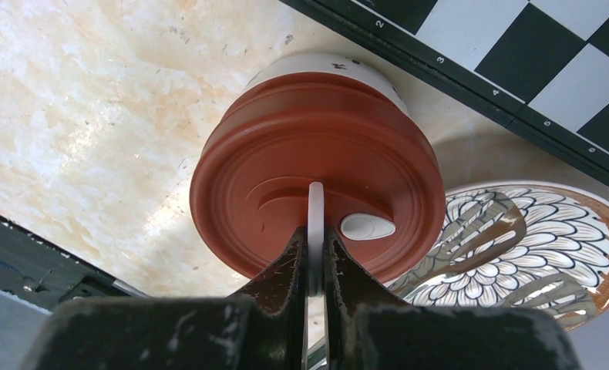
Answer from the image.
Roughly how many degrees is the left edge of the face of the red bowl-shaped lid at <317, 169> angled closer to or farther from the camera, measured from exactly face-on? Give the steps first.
Normal (right, down, forward): [-0.15, 0.55, -0.82]
Result: Farther by 8 degrees.

